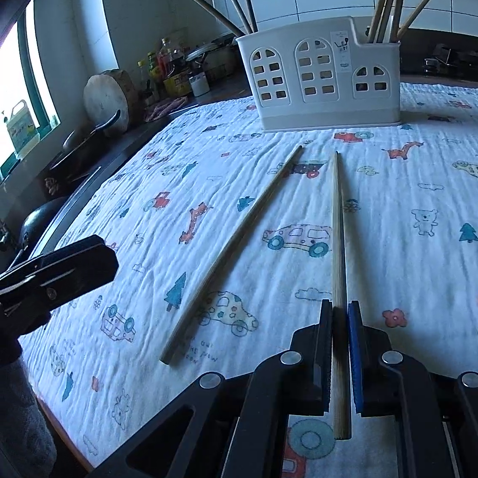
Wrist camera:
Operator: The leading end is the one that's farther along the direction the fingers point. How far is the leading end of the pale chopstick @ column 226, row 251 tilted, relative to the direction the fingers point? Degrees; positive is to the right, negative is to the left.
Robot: 21
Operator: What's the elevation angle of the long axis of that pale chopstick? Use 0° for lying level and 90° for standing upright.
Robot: 0 degrees.
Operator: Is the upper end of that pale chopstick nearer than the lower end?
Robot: Nope.
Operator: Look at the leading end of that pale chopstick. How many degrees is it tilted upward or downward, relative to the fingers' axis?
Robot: 36 degrees upward.
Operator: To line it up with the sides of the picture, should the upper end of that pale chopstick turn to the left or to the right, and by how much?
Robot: Turn it 33 degrees to the left.
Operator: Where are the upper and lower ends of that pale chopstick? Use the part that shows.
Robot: column 303, row 147 and column 162, row 362
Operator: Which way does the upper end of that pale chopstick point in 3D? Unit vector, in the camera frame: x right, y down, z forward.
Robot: (0.50, -0.73, 0.46)
